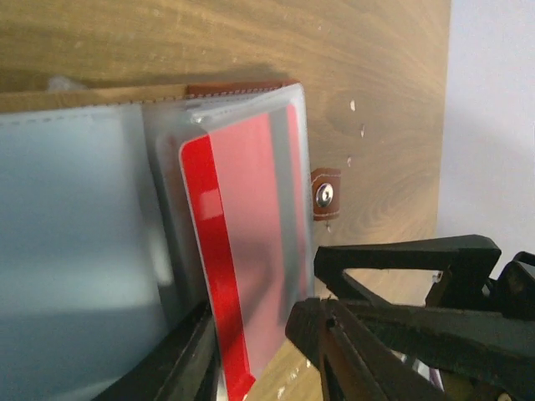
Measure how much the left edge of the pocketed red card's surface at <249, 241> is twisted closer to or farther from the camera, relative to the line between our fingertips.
58 degrees closer
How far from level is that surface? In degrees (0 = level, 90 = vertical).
4 degrees
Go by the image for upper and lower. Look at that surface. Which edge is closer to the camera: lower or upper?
upper
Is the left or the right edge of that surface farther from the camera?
right
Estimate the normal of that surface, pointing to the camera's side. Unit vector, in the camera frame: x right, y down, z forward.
(0.85, 0.08, -0.52)
